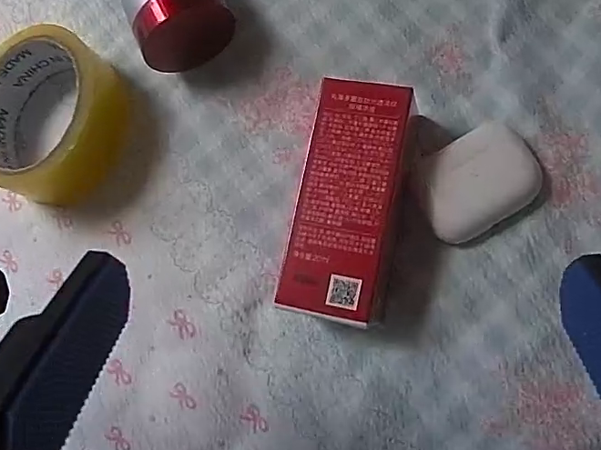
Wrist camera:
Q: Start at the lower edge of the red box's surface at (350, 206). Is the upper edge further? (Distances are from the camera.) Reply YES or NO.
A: YES
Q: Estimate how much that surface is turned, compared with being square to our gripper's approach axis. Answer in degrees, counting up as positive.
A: 34
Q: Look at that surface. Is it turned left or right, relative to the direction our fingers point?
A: Left.
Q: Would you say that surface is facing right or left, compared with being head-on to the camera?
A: Left.
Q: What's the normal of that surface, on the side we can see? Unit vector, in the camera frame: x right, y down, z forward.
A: [-0.25, -0.13, -0.96]
